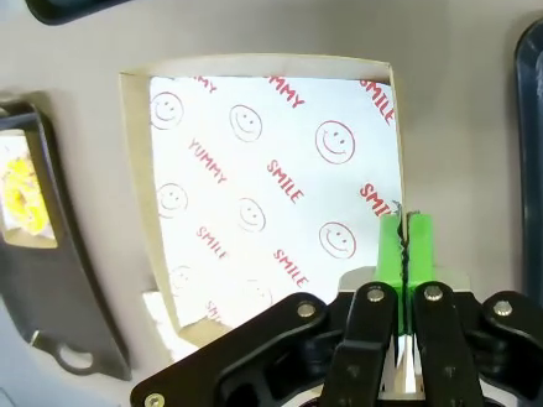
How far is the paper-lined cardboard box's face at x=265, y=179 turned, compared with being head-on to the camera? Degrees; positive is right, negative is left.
-30
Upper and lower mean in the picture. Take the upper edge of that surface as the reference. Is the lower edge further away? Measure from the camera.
Yes
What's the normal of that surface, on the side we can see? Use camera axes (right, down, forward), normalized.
(-0.47, 0.33, -0.82)
